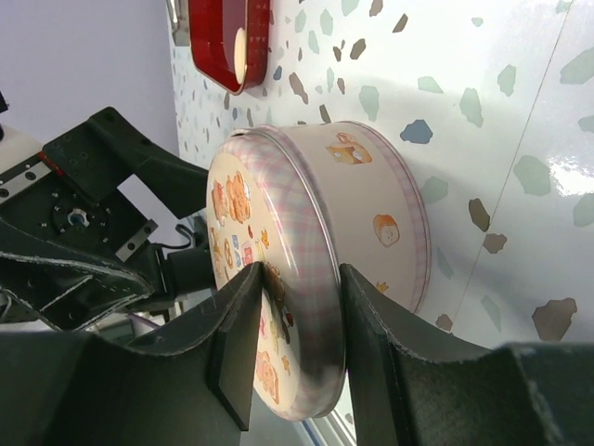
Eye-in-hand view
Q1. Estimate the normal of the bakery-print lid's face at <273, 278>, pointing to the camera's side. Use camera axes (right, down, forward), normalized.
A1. [-0.88, 0.15, -0.46]

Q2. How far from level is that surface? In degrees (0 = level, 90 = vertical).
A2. 1 deg

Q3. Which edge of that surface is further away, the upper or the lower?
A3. lower

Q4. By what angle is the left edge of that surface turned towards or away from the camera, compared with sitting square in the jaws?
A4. 60 deg away

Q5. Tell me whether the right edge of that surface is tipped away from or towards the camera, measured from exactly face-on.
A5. towards

